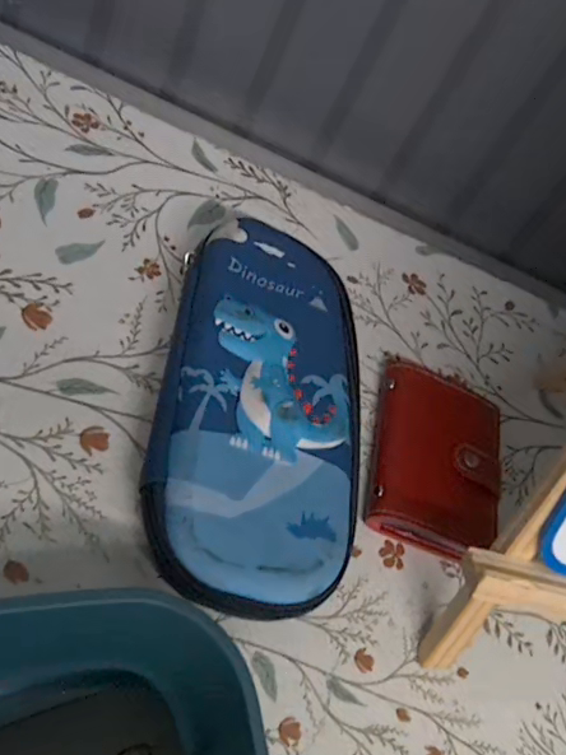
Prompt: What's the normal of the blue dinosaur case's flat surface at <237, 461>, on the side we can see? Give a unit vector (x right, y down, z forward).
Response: [0.26, -0.49, -0.83]

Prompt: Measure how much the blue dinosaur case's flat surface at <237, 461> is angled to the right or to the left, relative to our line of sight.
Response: right by 14°

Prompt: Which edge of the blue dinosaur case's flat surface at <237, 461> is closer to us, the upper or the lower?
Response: lower

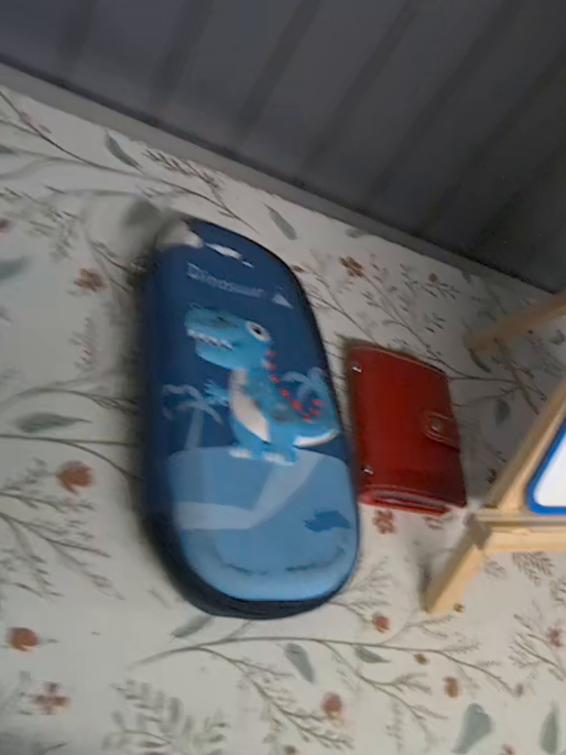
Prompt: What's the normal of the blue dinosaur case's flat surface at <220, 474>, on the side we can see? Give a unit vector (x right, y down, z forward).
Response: [0.34, -0.48, -0.81]

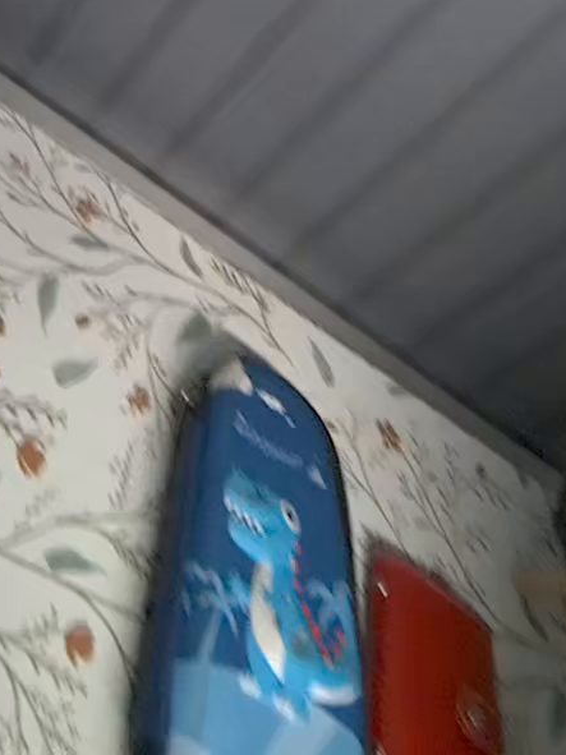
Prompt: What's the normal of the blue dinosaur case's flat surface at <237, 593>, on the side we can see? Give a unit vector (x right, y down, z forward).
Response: [0.57, -0.39, -0.72]

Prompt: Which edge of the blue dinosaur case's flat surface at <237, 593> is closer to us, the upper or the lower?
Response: lower

